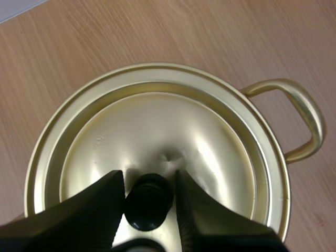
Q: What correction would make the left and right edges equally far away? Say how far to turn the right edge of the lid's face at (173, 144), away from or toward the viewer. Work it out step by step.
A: Normal (right, down, forward): x=-0.08, y=-0.03, z=-1.00
Result: turn it away from the viewer by 3°
